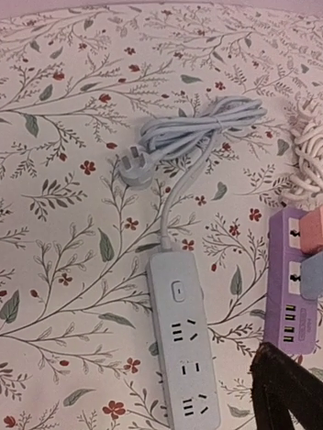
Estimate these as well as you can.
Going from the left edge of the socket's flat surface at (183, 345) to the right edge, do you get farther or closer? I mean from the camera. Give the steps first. Normal (right, down, forward): [0.22, -0.36, -0.91]
Result: farther
